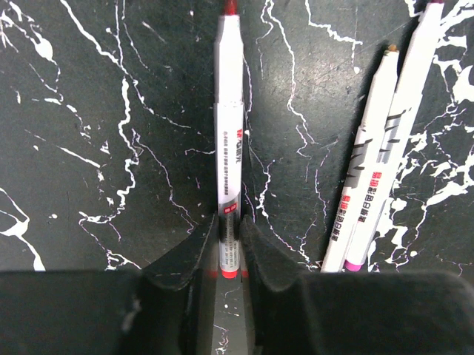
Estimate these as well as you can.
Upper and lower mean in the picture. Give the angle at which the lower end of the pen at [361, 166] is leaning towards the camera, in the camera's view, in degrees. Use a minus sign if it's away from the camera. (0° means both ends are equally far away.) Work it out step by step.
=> Ends: lower [329, 274]; upper [395, 45]
Axis, upper to lower (right, down, forward): (-0.03, 0.85, 0.53)
Result: -31
